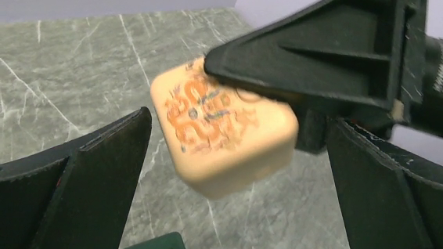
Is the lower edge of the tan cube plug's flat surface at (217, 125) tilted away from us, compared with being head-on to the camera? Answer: no
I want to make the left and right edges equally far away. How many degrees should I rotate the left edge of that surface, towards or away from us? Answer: turn it towards us by 8°
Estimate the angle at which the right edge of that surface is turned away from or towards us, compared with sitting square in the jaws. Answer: towards by 2°
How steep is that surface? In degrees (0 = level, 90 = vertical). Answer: 38°
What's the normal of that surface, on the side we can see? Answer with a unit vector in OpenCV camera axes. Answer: x=-0.12, y=-0.26, z=-0.96
